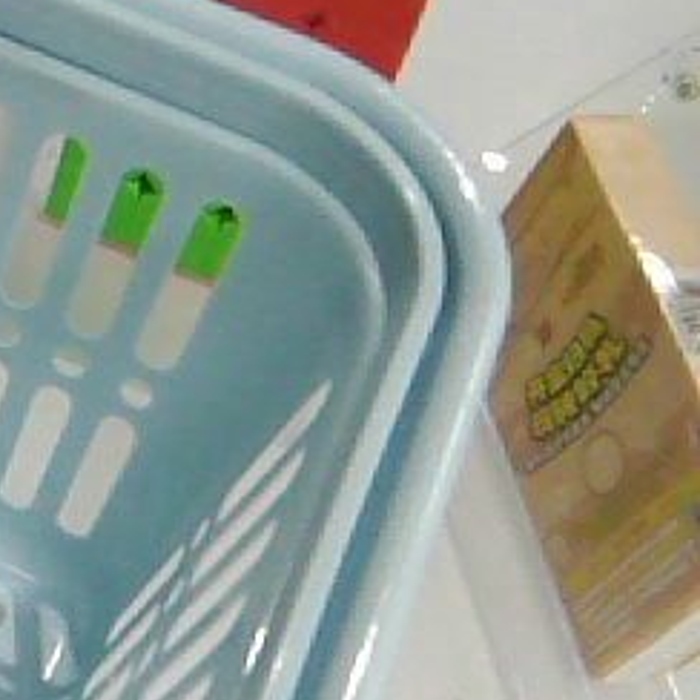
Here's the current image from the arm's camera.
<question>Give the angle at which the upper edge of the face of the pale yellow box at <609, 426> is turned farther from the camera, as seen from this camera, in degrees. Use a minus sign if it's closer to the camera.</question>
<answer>2</answer>
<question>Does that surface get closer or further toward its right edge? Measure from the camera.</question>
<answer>Closer</answer>
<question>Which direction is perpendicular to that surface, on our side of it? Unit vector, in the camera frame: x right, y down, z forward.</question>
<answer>(-0.88, -0.03, -0.47)</answer>
